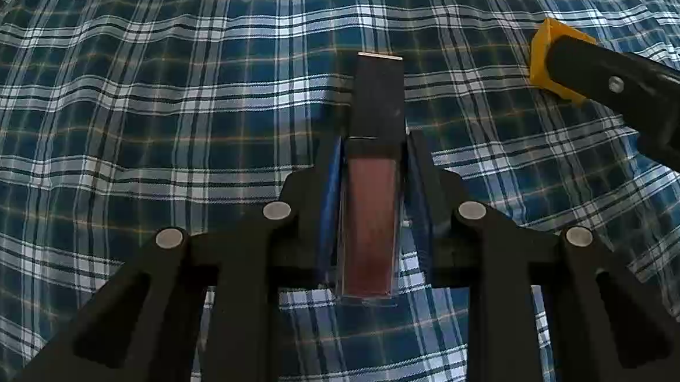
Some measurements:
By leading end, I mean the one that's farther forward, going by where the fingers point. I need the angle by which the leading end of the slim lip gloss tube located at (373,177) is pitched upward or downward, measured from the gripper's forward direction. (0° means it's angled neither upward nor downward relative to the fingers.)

37° up.

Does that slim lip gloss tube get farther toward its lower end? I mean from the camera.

Nope.

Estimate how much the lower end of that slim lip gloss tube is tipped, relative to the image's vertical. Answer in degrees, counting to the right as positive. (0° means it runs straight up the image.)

-4

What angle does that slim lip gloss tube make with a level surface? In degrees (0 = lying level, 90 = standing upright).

2°.

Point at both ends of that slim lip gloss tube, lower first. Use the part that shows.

(364,298) and (381,53)

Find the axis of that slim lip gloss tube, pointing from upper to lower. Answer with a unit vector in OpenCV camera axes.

x=-0.10, y=0.96, z=-0.25

